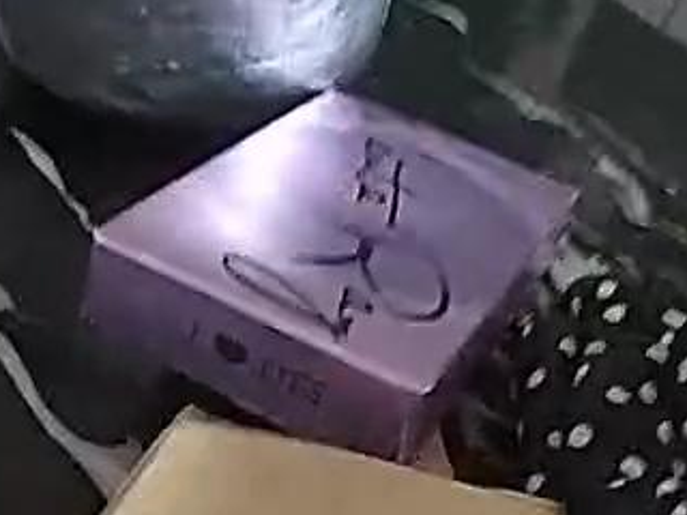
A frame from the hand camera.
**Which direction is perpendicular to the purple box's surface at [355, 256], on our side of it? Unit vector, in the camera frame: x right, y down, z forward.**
(0.27, -0.84, -0.46)

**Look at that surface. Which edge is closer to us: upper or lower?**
lower

